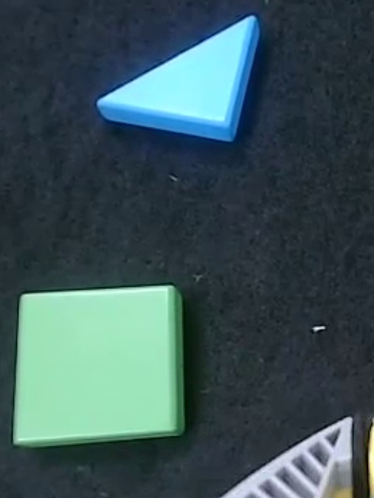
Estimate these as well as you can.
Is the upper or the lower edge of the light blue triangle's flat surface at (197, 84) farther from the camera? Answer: the upper edge
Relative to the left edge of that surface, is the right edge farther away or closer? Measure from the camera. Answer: closer
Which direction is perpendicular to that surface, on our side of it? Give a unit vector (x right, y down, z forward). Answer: x=-0.22, y=-0.39, z=-0.89
